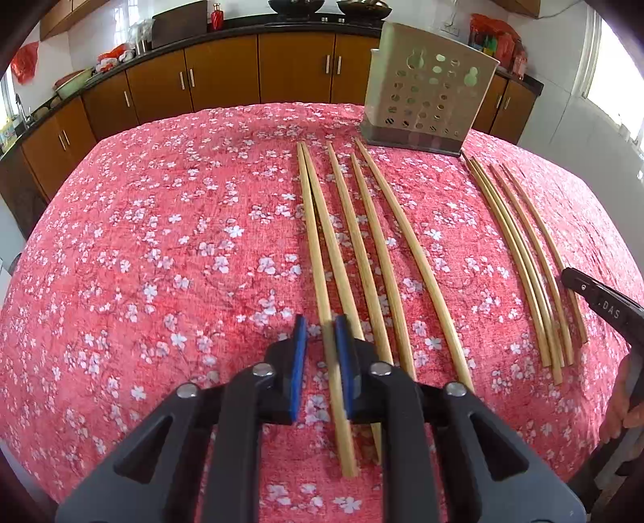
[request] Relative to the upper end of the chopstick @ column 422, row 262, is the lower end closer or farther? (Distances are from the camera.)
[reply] closer
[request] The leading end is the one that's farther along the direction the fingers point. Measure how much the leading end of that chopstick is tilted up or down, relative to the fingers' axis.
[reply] 40 deg up
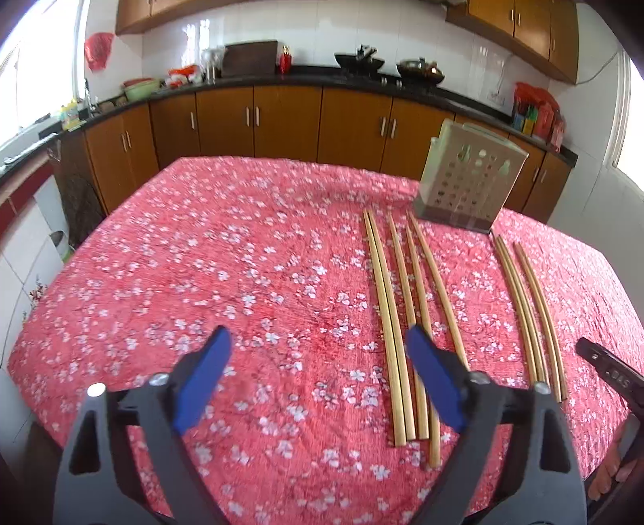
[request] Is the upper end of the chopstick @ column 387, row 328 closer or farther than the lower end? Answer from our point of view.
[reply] farther
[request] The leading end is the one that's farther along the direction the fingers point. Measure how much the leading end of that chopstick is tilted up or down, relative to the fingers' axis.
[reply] 29 deg up
